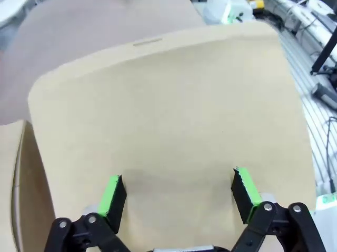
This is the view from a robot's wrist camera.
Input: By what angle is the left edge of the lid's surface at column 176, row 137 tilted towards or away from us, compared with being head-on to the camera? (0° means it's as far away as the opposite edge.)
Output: 3 degrees towards
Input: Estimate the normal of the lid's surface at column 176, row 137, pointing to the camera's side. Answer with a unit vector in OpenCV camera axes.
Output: x=0.00, y=-0.01, z=-1.00
